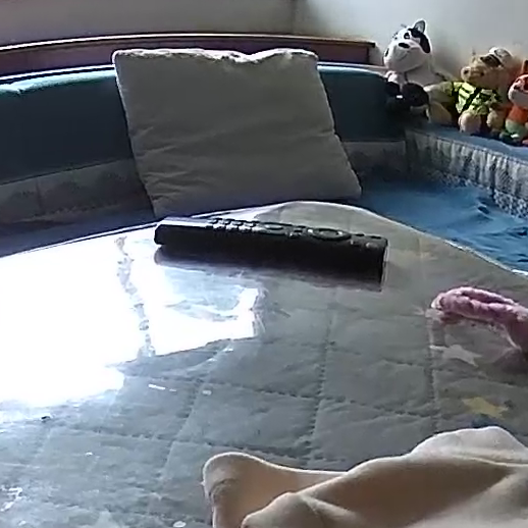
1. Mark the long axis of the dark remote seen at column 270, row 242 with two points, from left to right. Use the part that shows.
column 155, row 233 and column 385, row 258
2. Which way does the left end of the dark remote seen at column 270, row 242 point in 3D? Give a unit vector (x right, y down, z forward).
[-0.98, -0.10, 0.18]
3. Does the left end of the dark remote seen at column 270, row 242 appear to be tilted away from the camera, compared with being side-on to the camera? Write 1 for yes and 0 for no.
1
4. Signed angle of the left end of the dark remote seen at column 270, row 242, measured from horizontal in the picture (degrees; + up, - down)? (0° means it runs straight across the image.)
6
